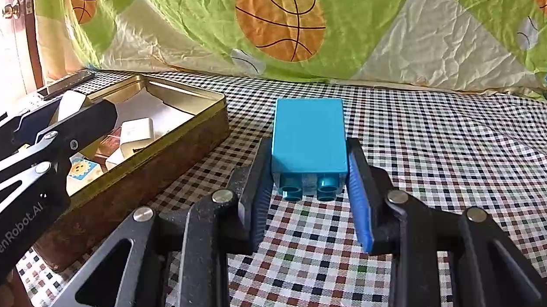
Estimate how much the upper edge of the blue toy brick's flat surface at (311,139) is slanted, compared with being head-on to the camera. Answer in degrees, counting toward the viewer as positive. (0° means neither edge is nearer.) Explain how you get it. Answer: Normal (right, down, forward): x=-0.16, y=-0.44, z=-0.88
Result: -29
